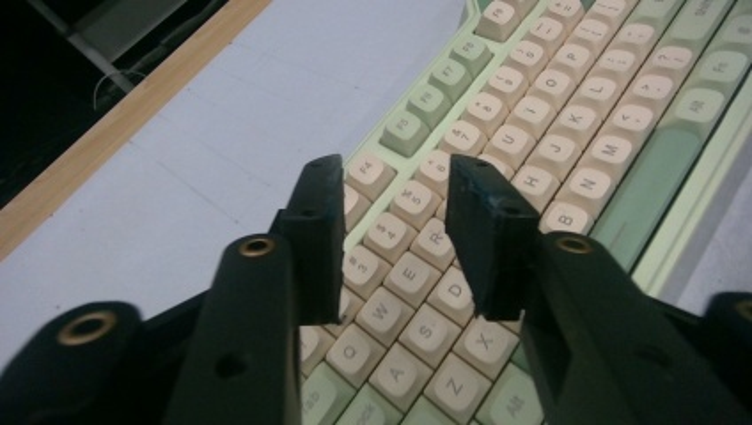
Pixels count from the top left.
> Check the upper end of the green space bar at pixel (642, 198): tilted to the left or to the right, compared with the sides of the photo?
Right
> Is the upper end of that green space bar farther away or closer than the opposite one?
Farther away
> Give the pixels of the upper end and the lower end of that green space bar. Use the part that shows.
(684, 129) and (605, 259)
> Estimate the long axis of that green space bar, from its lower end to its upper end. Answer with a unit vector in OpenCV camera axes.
(0.62, -0.74, 0.26)
